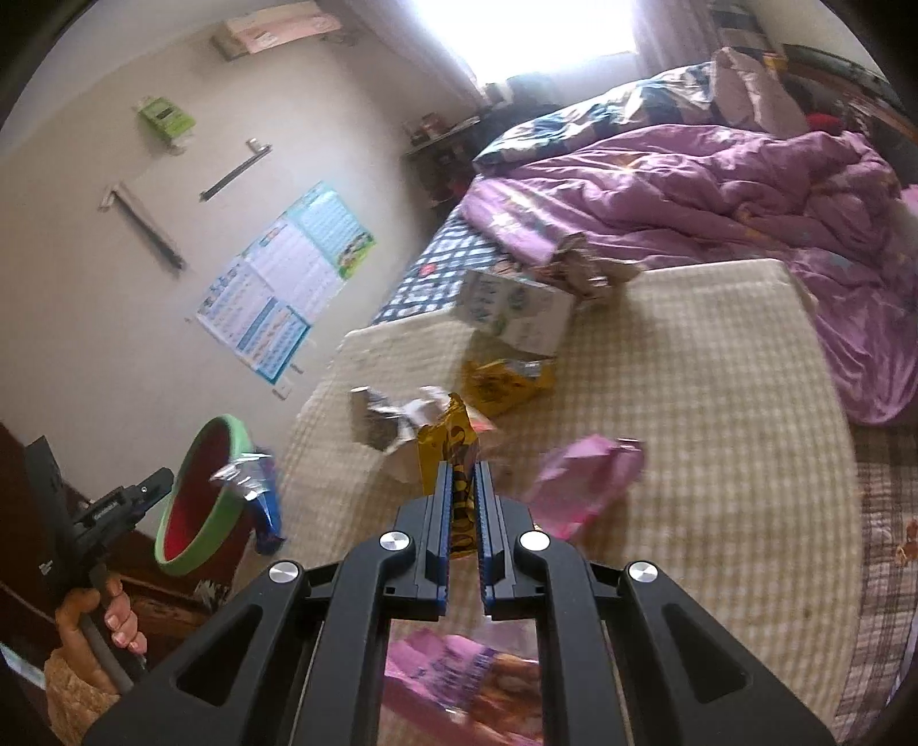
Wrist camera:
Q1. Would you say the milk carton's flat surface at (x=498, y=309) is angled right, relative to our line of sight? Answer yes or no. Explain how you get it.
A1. Normal (right, down, forward): (-0.81, -0.07, -0.58)
Result: no

